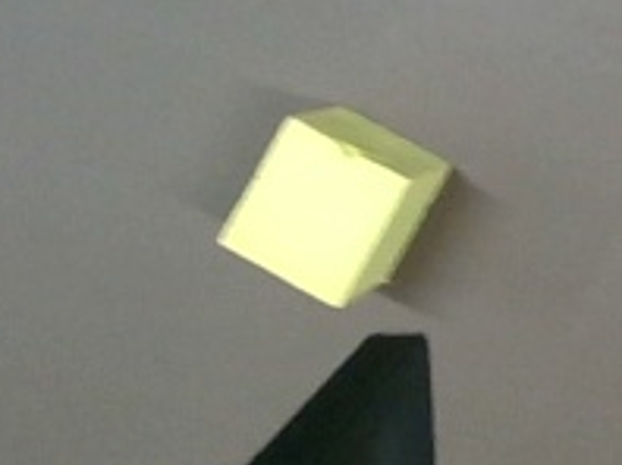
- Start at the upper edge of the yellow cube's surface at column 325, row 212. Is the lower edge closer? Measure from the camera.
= No
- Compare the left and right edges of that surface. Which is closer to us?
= The right edge
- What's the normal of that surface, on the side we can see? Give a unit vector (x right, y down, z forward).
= x=-0.38, y=0.16, z=-0.91
